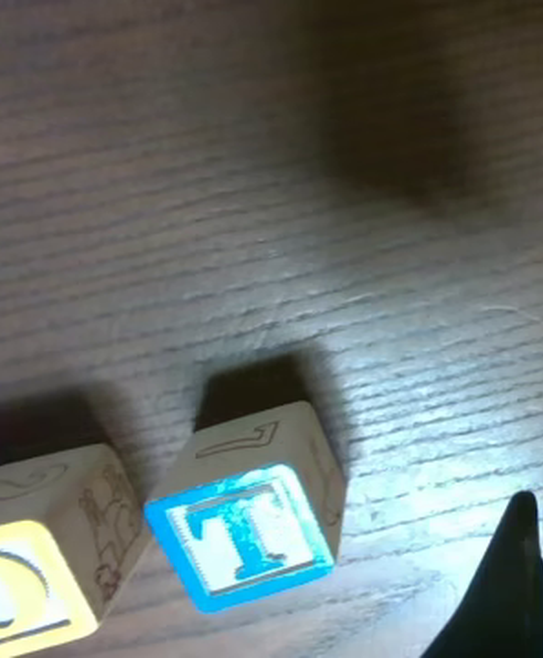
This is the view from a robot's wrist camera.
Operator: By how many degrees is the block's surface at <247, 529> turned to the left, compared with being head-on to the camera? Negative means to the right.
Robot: 14
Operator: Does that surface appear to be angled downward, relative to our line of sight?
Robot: Yes
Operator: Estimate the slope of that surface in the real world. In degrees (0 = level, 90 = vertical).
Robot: 2 degrees
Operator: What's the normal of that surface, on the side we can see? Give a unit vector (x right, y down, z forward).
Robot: [-0.20, 0.27, -0.94]
